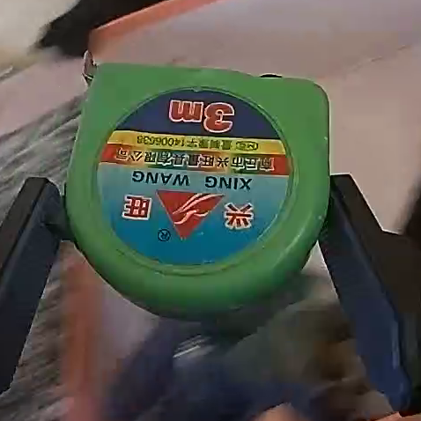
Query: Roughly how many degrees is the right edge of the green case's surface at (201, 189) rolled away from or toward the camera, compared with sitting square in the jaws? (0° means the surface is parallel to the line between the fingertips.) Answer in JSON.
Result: {"direction": "toward", "degrees": 5}
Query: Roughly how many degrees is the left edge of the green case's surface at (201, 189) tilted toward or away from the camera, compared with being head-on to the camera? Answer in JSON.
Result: {"direction": "away", "degrees": 4}
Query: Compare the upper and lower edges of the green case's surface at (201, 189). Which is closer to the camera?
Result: The lower edge.
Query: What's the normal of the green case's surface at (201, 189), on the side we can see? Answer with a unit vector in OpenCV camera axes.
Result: [-0.04, -0.33, -0.94]
